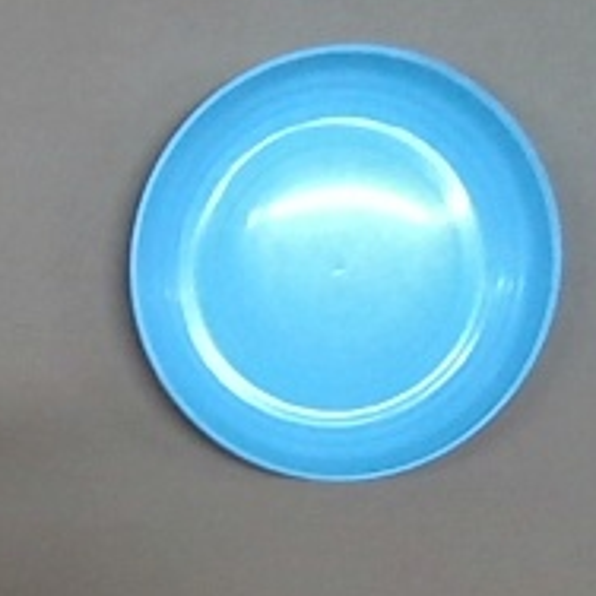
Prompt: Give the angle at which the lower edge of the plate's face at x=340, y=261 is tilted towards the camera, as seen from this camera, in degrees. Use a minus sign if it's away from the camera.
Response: -1

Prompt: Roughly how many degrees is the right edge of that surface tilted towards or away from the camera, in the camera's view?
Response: 7 degrees away from the camera

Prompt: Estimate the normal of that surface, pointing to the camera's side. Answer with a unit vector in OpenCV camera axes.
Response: x=0.10, y=0.05, z=-0.99

